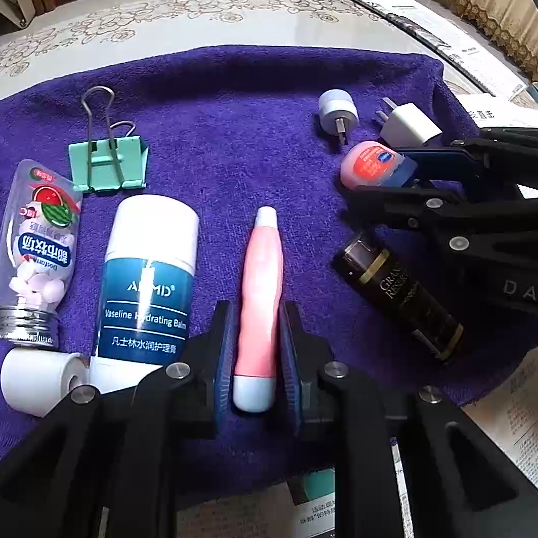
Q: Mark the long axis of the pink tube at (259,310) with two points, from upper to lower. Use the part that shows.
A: (267,206) and (252,413)
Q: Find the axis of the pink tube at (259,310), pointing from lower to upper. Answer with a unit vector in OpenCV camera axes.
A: (0.05, -0.93, 0.36)
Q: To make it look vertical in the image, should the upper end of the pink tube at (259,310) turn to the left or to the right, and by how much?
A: Turn it left by 4°.
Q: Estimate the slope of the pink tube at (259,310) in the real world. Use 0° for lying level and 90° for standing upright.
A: 1°.
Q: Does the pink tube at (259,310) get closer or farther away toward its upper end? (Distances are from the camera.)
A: Farther away.
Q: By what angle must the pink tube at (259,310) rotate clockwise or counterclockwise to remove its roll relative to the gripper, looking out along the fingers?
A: Turn it CCW by 6°.
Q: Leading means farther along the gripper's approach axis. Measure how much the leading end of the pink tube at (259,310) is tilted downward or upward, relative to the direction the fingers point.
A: Up by 47°.
